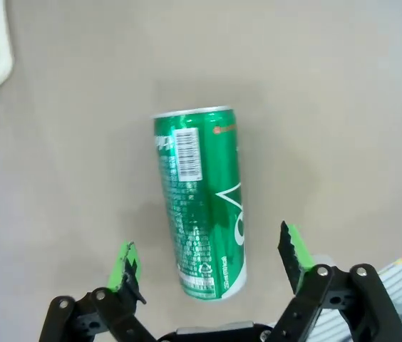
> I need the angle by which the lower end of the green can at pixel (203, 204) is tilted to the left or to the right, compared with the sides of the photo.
right by 8°
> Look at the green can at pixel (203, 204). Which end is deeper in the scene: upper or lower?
lower
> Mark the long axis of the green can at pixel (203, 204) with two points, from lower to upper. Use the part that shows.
(216, 299) and (190, 109)
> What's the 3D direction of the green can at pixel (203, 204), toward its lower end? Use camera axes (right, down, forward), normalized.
[0.13, 0.97, 0.21]
